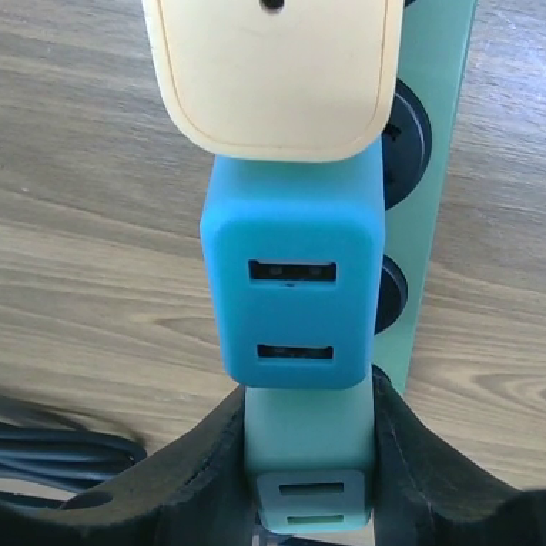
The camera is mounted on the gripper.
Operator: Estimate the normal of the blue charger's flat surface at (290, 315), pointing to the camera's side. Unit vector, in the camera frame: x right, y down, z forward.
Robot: (-0.08, 0.68, -0.73)
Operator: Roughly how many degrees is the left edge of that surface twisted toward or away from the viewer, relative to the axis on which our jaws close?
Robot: 0°
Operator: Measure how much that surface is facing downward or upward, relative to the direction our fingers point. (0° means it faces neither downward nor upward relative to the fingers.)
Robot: 3° upward
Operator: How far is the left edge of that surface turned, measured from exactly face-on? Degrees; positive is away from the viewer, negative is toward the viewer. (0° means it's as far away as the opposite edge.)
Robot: 5
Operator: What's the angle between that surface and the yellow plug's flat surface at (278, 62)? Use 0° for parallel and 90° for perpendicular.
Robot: 1°
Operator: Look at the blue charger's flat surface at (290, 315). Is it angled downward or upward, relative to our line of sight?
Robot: Downward
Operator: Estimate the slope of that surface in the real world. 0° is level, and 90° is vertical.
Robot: 3°
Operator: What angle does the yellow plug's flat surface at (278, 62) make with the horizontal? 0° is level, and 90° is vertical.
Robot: 4°
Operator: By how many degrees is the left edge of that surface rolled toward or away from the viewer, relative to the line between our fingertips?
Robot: 0°
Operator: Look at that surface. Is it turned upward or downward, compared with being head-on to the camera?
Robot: Downward
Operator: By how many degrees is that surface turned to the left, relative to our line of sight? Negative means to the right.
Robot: 4
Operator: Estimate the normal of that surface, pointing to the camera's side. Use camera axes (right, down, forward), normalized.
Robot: (-0.07, 0.68, -0.73)
